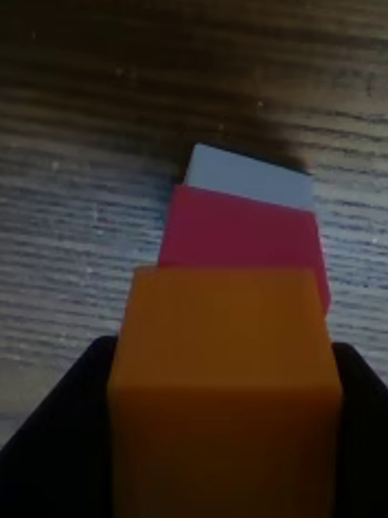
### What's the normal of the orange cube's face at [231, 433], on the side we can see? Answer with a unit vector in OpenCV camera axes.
x=-0.02, y=0.41, z=-0.91

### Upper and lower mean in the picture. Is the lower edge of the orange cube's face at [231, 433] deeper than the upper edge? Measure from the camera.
yes

